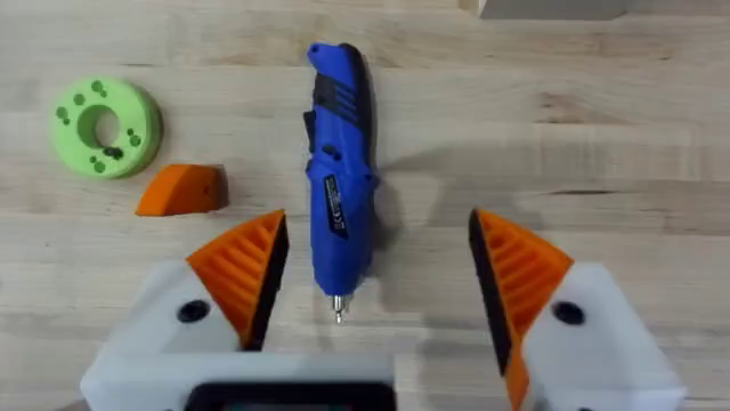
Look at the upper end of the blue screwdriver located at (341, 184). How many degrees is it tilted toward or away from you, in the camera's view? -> away from me by 4 deg
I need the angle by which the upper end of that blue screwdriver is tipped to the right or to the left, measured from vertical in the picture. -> 0 deg
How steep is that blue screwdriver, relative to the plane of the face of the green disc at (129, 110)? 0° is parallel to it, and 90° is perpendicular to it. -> 3 deg
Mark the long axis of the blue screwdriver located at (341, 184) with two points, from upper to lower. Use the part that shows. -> (342, 43) and (340, 322)
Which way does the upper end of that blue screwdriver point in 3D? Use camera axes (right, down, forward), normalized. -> (0.01, -1.00, 0.02)
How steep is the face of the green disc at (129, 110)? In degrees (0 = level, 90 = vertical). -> 1 deg
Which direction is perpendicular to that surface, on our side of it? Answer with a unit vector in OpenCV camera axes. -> (-0.05, 0.03, -1.00)
